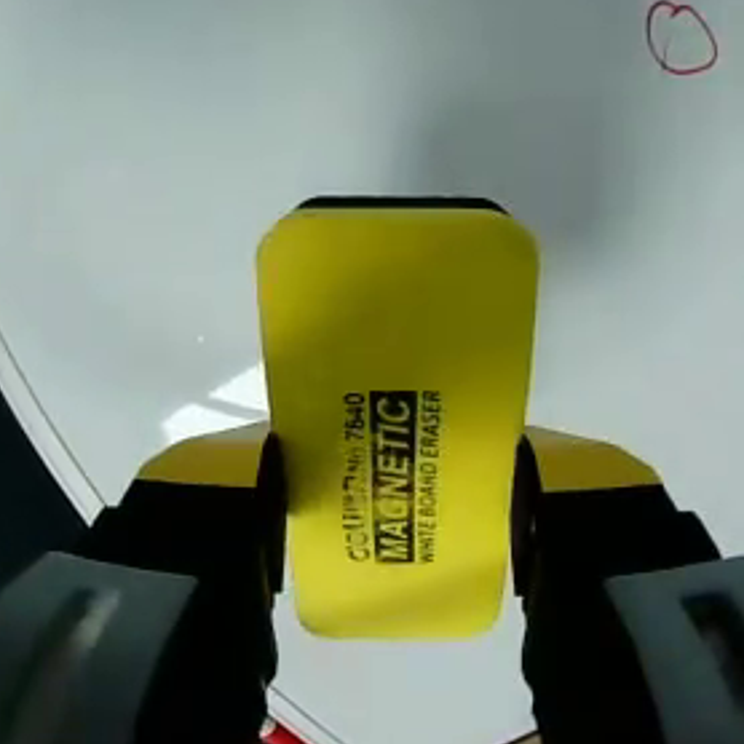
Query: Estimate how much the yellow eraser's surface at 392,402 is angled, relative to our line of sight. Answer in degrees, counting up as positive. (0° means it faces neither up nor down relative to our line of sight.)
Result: -24
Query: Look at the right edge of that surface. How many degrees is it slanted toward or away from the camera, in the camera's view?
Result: 3° toward
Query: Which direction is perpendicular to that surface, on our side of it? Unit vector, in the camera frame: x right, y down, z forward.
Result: x=-0.08, y=0.35, z=-0.93
